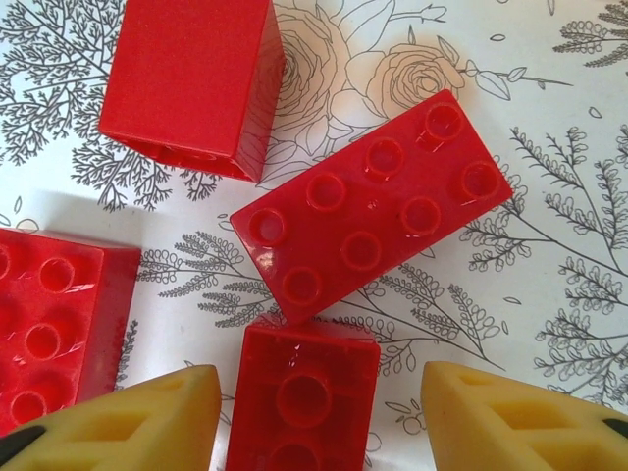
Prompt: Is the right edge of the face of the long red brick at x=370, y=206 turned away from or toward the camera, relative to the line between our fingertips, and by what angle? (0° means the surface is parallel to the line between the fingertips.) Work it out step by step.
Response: Normal (right, down, forward): (-0.02, -0.04, -1.00)
Line between the fingertips: (1.00, -0.02, -0.01)
Result: toward by 1°

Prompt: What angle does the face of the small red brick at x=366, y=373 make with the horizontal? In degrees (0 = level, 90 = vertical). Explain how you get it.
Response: Normal (right, down, forward): (-0.04, -0.01, -1.00)
Up: (-0.04, -0.04, -1.00)
Result: 1°

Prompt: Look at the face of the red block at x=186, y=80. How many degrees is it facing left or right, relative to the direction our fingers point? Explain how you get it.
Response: Normal (right, down, forward): (-0.04, -0.03, -1.00)
Fingers: (0.00, -0.42, 0.91)
Result: left by 2°

